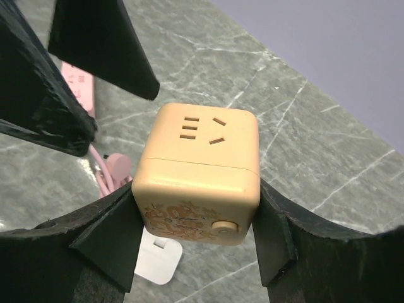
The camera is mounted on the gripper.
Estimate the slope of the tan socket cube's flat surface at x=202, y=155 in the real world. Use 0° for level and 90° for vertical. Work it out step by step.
Normal (right, down, forward): [0.03, -0.67, -0.74]
Up: [0.21, -0.47, -0.86]
Result: 17°
